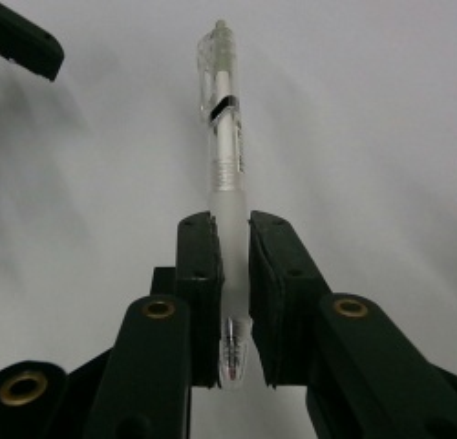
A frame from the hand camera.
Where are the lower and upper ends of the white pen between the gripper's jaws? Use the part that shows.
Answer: x=242, y=386 and x=215, y=21
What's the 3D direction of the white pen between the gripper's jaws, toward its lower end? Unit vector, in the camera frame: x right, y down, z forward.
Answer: x=0.06, y=0.89, z=-0.45
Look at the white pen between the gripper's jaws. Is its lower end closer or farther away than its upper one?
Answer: closer
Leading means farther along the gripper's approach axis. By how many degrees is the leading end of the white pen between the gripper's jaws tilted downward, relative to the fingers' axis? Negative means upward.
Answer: -46
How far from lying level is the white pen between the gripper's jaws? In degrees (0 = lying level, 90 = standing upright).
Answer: 2°
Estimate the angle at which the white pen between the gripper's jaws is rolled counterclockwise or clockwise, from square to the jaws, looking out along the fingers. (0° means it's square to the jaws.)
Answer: 2° CCW
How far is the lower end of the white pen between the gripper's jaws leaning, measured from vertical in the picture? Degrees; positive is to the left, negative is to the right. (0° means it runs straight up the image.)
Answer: -4
